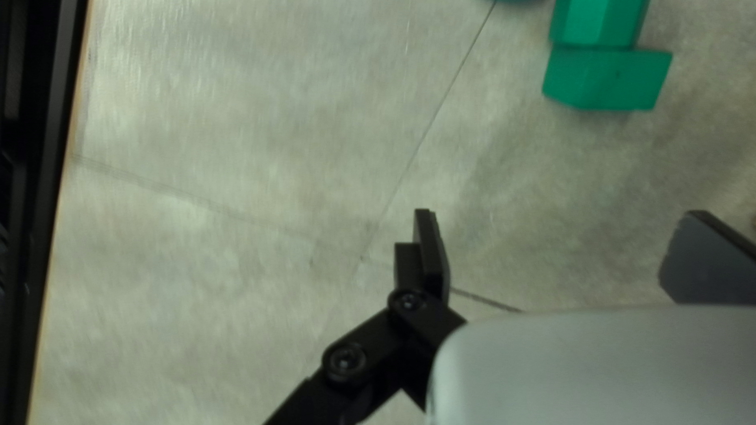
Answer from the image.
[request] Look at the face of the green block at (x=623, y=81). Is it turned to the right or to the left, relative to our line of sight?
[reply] right
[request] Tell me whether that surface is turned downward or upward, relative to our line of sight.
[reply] down
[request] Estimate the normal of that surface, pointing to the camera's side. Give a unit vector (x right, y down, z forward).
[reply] x=0.09, y=0.47, z=-0.88
